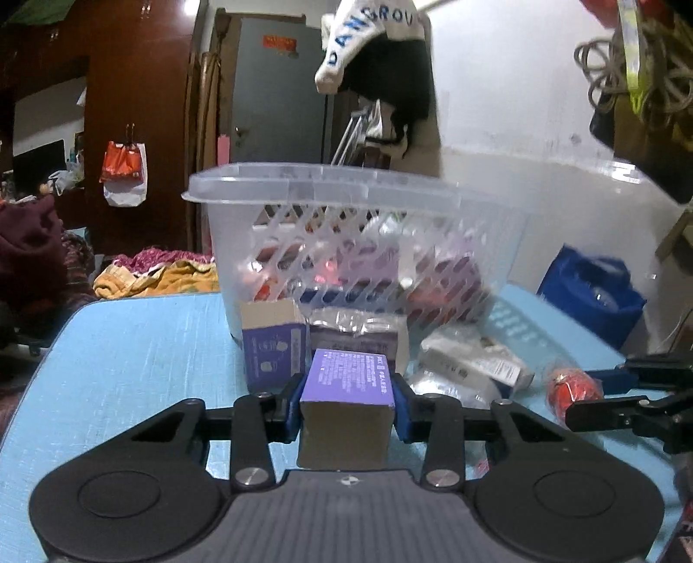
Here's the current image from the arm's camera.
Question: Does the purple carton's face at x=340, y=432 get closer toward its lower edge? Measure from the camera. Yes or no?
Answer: No

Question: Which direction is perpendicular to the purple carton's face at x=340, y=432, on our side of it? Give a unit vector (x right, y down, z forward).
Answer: x=-0.05, y=0.15, z=-0.99

